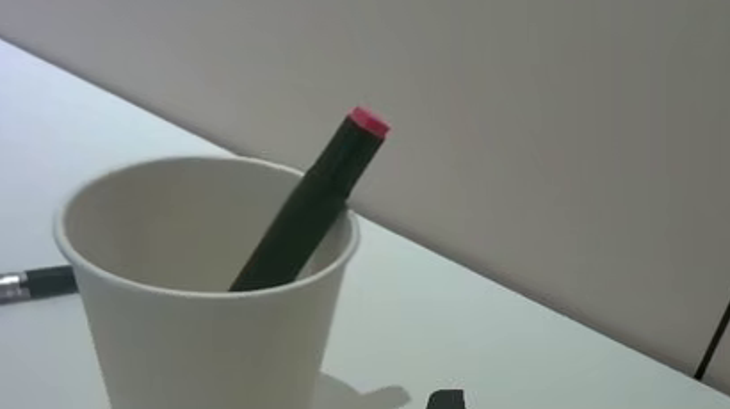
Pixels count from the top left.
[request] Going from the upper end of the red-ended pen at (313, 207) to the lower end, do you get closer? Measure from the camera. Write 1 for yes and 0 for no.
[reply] 0
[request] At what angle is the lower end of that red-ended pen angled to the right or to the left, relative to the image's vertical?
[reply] 34 degrees to the left
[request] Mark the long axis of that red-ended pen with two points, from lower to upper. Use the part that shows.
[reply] (250, 300) and (374, 116)
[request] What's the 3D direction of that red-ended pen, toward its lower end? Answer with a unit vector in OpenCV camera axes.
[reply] x=-0.55, y=0.82, z=0.16
